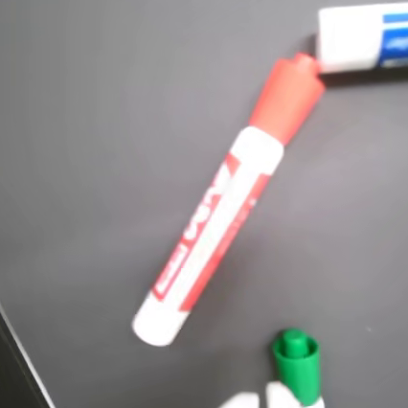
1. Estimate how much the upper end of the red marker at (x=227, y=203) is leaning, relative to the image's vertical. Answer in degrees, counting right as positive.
29
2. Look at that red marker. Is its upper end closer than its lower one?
Yes
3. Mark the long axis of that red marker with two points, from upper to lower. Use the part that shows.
(x=310, y=56) and (x=148, y=343)
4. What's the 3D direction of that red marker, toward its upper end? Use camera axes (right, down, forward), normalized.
x=0.47, y=-0.87, z=-0.16
